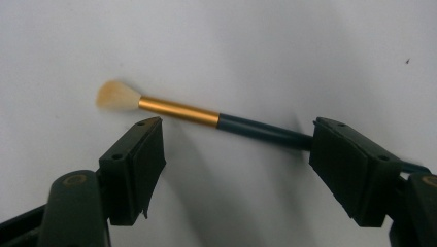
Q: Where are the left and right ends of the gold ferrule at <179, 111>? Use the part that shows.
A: <139, 101> and <218, 120>
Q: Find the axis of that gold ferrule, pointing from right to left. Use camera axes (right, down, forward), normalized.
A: x=-0.97, y=-0.23, z=-0.07
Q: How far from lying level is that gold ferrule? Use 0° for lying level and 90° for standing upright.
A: 0 degrees
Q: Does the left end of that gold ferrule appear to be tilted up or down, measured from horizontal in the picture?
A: up
